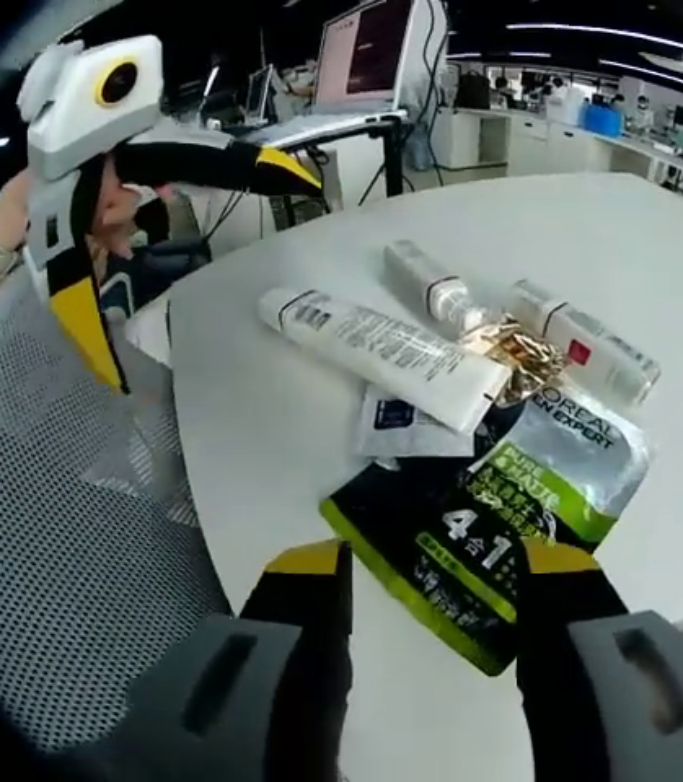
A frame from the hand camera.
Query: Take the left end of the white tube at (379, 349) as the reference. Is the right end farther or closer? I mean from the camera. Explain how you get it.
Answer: Ends: right (496, 405); left (262, 295)
Axis, left to right (right, down, forward): [0.77, 0.43, -0.47]
Result: Closer
